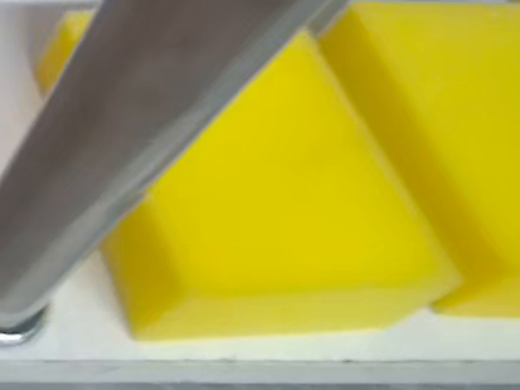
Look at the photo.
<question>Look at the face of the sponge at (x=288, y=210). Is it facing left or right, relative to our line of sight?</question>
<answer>Right.</answer>
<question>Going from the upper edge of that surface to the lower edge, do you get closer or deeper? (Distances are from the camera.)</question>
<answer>Closer.</answer>
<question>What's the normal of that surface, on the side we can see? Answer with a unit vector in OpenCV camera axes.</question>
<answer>[0.48, -0.48, -0.73]</answer>
